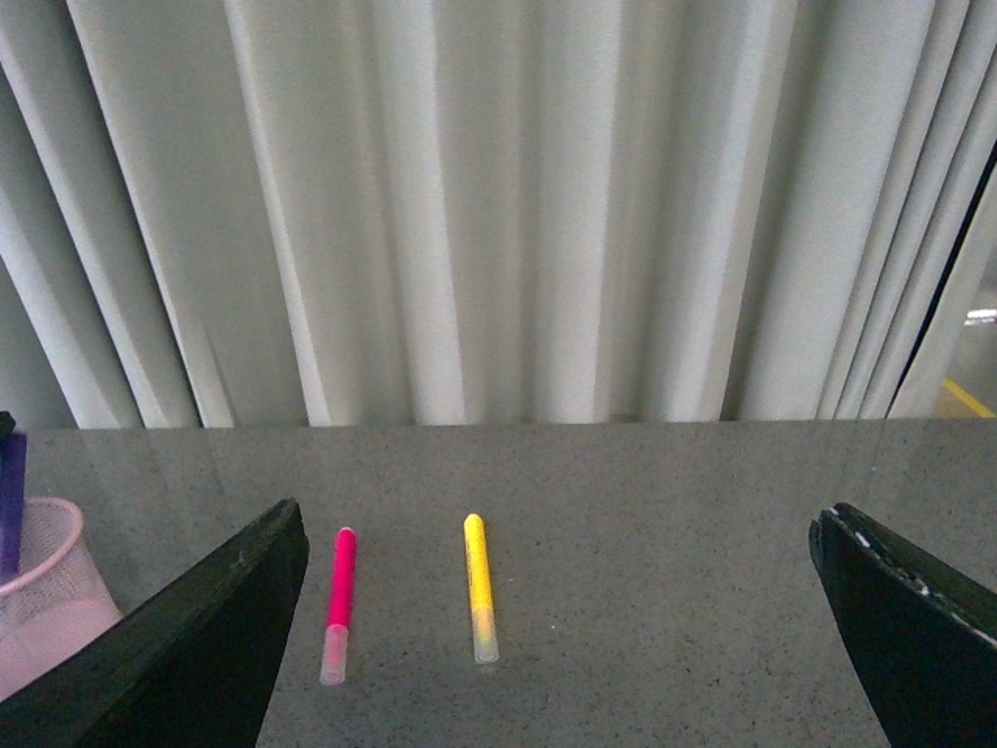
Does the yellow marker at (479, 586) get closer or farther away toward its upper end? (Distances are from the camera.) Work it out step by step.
Ends: upper (472, 514); lower (487, 663)
Axis, lower to upper (right, down, forward): (-0.10, -0.51, 0.86)
Result: farther away
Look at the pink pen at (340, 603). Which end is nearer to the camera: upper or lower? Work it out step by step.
Ends: lower (331, 684); upper (349, 527)
Axis, upper to lower (right, down, forward): (0.12, 0.51, -0.85)
Result: lower
